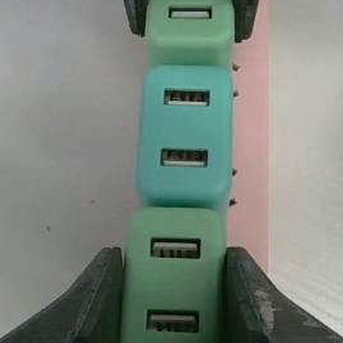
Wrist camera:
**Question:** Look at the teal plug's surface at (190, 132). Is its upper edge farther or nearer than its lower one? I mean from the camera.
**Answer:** Farther

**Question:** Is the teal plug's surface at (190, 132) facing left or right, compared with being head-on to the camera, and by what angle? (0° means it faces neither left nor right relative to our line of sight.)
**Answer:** 1 degree left

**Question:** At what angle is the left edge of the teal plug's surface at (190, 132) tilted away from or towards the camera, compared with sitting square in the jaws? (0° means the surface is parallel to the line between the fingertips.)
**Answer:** 1 degree away from the camera

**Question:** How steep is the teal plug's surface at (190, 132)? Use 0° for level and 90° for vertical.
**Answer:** 3 degrees

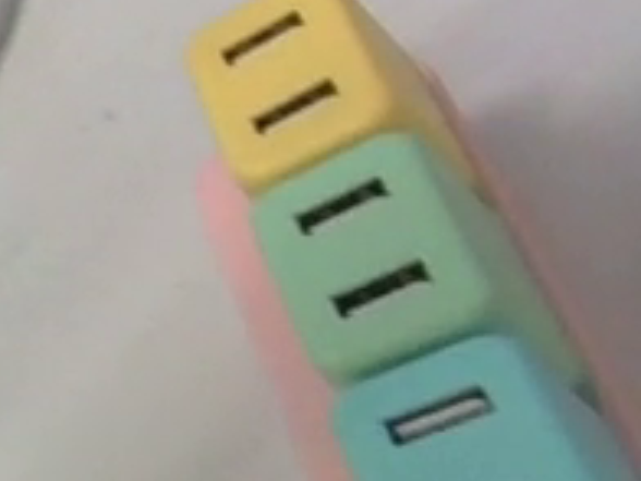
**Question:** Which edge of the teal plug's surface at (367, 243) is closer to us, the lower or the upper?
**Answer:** The lower edge

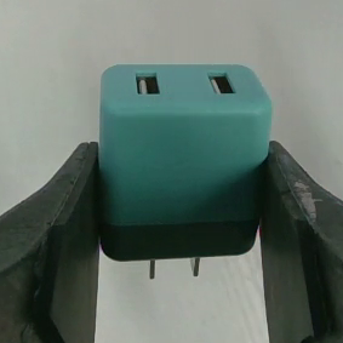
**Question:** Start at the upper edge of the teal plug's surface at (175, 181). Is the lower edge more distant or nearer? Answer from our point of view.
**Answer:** More distant

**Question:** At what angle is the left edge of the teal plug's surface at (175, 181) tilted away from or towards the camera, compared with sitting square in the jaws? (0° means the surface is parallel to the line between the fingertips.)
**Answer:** 7 degrees towards the camera

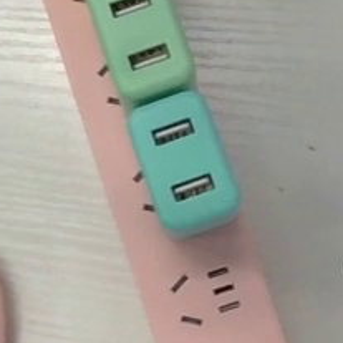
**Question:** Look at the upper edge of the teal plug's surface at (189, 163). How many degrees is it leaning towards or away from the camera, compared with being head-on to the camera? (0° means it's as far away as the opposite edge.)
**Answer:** 8 degrees away from the camera

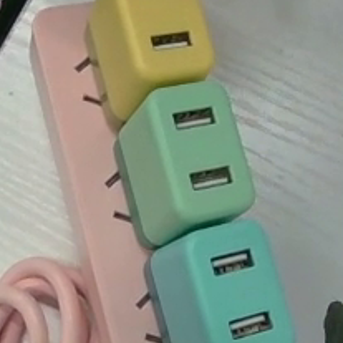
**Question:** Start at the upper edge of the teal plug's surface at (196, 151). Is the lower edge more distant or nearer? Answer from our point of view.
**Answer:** Nearer

